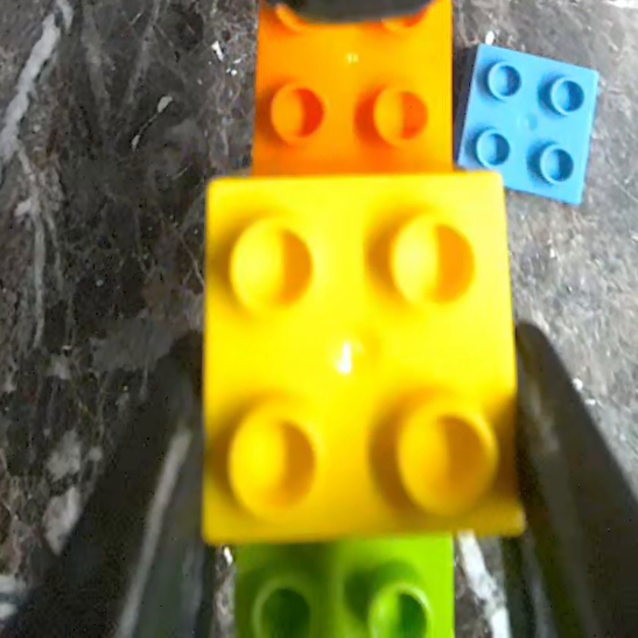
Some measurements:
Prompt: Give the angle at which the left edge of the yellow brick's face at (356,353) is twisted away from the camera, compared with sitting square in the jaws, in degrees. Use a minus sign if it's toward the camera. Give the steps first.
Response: Normal (right, down, forward): [-0.02, 0.18, -0.98]
Line between the fingertips: [1.00, 0.00, -0.03]
Result: -1

